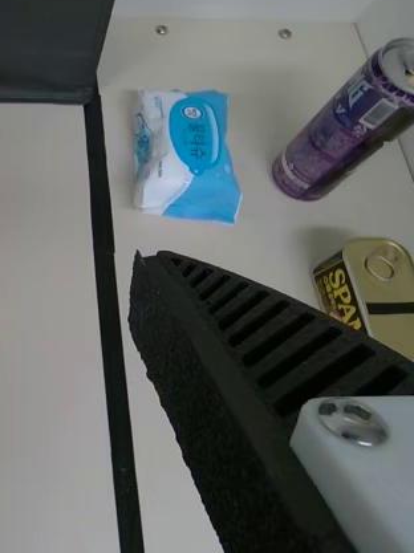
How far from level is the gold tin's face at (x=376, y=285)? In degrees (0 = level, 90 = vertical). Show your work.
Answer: Normal (right, down, forward): x=0.36, y=-0.33, z=-0.87
Up: x=0.38, y=-0.35, z=-0.86
Result: 1°
